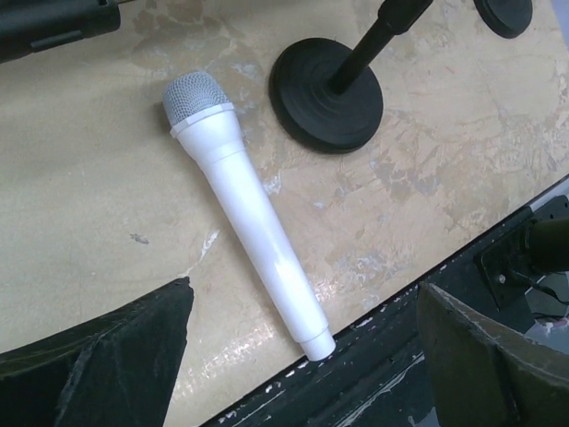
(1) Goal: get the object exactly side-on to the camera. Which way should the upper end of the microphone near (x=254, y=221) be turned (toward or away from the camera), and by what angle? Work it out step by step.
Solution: Ends: upper (x=182, y=76); lower (x=323, y=358)
Axis, lower to upper (right, down, forward): (-0.43, -0.90, -0.12)
Result: turn it away from the camera by 7°
